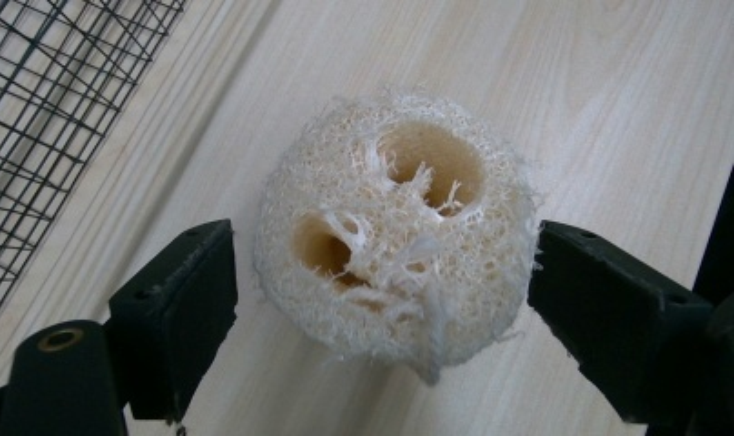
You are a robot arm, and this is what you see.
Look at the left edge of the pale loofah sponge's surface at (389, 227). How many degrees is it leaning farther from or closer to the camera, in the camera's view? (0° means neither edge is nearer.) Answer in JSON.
{"direction": "farther", "degrees": 1}
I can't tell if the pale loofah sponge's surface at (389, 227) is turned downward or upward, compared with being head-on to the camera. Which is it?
up
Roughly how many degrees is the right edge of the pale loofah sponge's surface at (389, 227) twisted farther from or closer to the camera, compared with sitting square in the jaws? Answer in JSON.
{"direction": "closer", "degrees": 6}
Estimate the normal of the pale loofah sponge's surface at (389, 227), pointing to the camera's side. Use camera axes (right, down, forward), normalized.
(-0.07, -0.34, -0.94)
